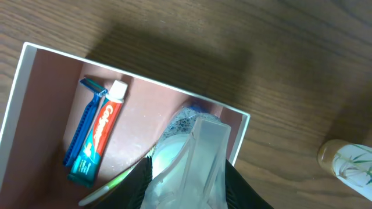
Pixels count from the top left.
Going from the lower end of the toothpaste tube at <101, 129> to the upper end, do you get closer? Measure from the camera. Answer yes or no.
yes
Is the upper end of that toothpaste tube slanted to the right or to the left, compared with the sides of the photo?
right
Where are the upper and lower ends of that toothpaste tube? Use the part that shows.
<121, 81> and <78, 184>
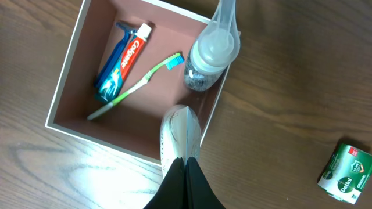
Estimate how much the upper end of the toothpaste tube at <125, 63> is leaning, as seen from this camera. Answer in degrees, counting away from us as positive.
-7
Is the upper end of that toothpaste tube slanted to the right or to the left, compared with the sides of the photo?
right
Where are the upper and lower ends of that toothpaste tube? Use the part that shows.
<148, 25> and <102, 101>
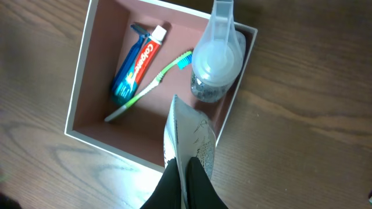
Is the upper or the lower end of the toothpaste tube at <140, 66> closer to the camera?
upper
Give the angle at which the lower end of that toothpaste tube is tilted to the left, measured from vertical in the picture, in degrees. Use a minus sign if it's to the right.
31
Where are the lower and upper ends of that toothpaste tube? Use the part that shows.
<118, 103> and <163, 28>
